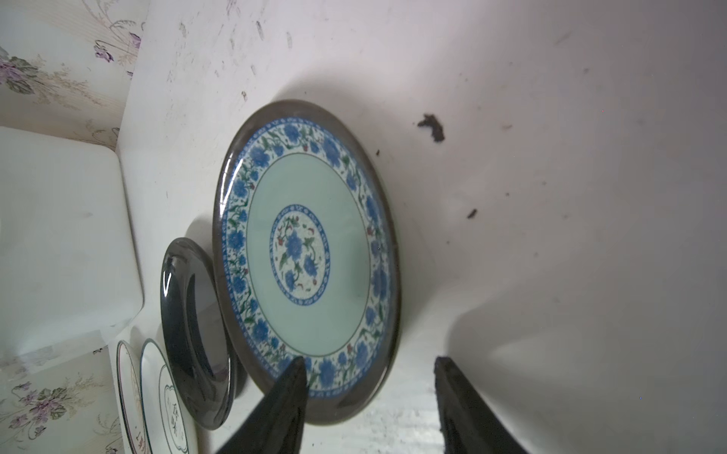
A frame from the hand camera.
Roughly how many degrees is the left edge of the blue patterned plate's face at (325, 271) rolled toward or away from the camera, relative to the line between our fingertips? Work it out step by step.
Normal (right, down, forward): (-0.62, 0.07, -0.78)
Line between the fingertips: (1.00, 0.00, -0.01)
Result: 38° away
